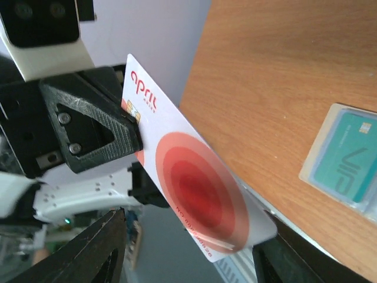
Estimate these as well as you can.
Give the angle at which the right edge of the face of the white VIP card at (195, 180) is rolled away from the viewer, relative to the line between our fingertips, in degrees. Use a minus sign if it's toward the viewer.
-46
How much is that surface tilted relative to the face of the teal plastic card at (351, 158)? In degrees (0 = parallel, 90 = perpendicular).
31 deg
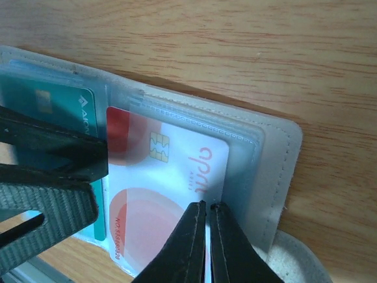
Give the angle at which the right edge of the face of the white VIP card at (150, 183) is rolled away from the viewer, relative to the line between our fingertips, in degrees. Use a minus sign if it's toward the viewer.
-25
